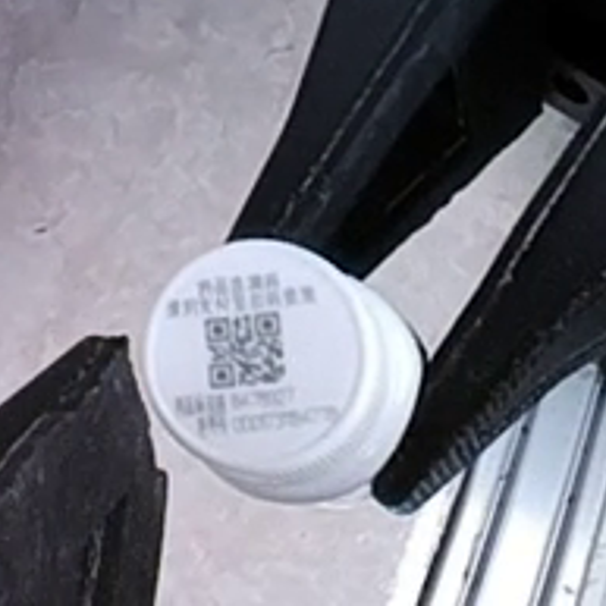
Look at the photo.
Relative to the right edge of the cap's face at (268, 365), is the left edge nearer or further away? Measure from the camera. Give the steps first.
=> Normal (right, down, forward): [-0.16, -0.17, -0.97]
Result: Further away.
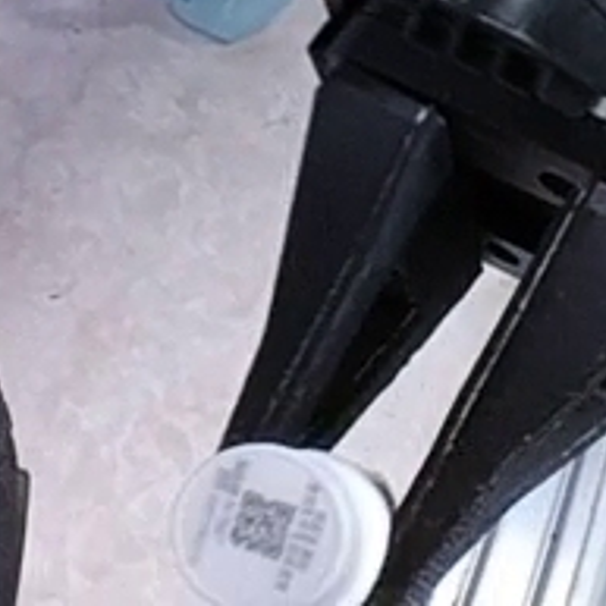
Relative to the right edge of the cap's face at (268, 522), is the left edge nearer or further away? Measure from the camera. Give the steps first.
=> Normal (right, down, forward): [-0.20, -0.25, -0.95]
Result: Further away.
